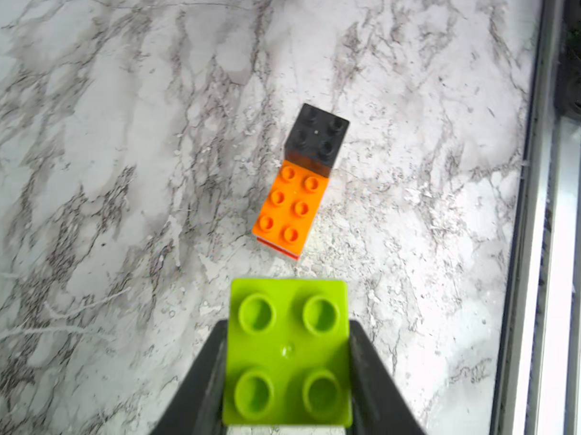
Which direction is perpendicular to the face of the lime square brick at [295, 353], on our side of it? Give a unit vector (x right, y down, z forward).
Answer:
(0.05, -0.15, -0.99)
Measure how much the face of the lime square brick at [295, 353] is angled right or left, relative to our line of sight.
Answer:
Right by 3°
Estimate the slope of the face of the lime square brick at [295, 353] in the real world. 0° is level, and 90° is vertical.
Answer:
2°
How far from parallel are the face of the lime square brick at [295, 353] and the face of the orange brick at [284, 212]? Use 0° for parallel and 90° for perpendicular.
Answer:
1°
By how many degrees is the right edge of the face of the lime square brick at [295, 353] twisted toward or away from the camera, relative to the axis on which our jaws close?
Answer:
Away from the camera by 1°
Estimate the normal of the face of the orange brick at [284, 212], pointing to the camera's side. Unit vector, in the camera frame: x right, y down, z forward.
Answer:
(0.07, -0.15, -0.99)
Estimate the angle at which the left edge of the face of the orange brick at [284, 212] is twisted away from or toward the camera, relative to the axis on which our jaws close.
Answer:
Toward the camera by 3°
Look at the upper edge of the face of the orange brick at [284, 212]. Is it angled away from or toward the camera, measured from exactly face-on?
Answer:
Away from the camera
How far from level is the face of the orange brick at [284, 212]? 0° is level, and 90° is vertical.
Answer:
3°
